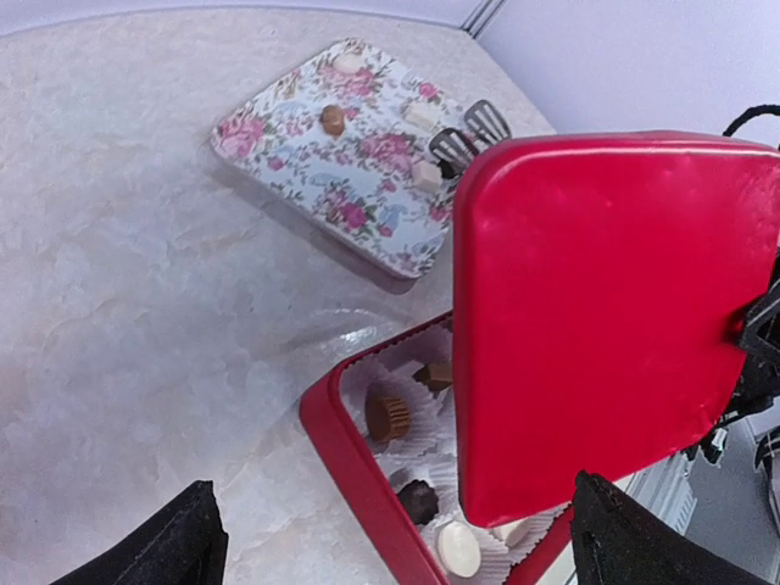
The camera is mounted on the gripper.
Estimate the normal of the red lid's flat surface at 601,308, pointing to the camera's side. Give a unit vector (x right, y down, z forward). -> (0.17, 0.40, -0.90)
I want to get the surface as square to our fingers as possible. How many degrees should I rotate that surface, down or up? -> Turn it 2° down.
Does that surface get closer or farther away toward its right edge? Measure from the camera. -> Farther away.
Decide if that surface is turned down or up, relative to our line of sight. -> Down.
